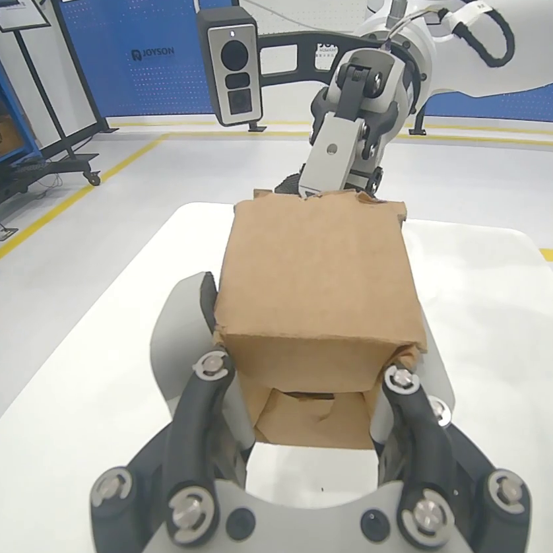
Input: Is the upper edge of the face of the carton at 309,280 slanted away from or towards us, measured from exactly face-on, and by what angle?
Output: 38 degrees away
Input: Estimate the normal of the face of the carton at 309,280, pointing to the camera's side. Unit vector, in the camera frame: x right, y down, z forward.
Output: x=-0.04, y=-0.62, z=-0.79
